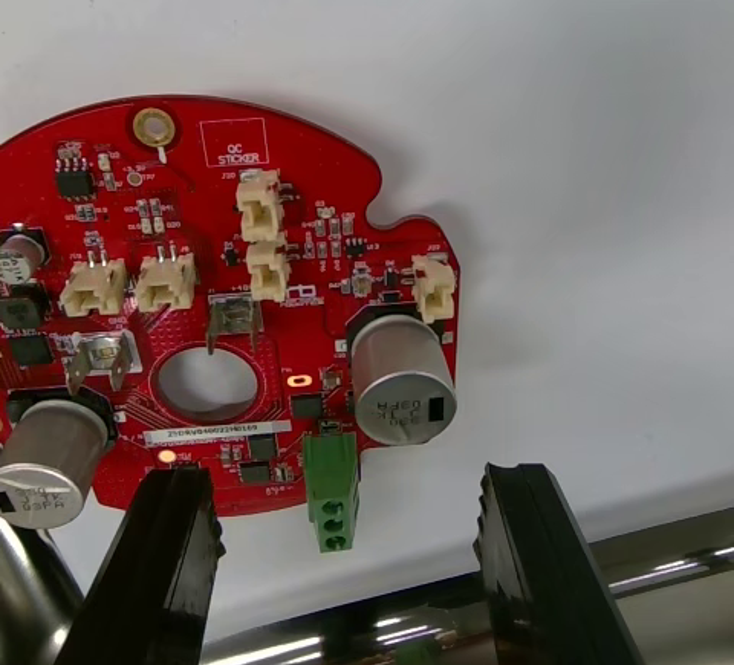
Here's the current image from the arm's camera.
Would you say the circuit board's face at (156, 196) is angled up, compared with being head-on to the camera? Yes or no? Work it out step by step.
Normal (right, down, forward): (0.09, 0.62, -0.78)
Result: No

